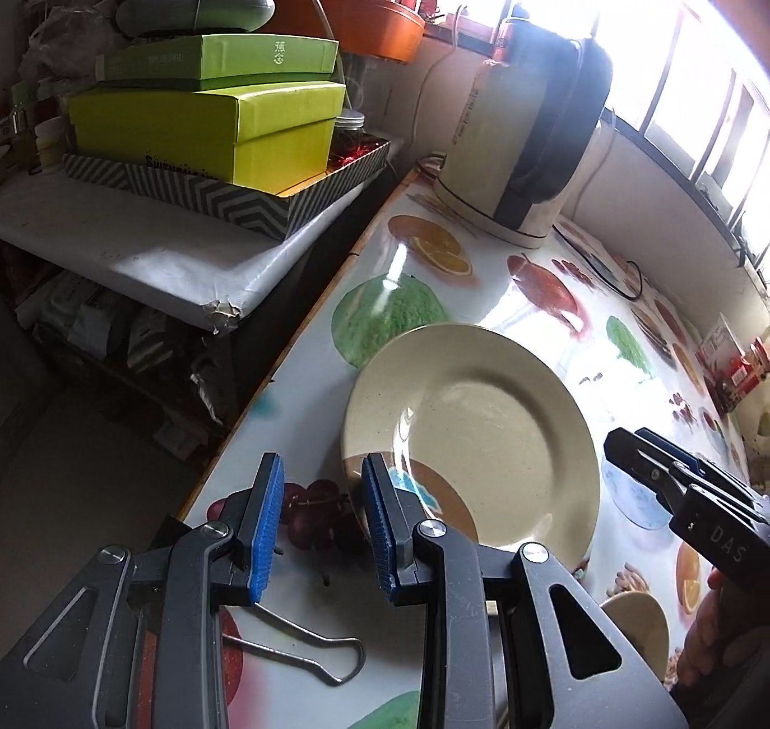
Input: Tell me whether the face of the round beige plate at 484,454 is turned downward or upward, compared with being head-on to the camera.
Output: up
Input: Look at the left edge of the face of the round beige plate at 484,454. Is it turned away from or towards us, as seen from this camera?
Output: towards
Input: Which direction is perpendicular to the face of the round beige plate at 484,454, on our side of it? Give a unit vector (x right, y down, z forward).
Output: (0.29, -0.55, -0.78)
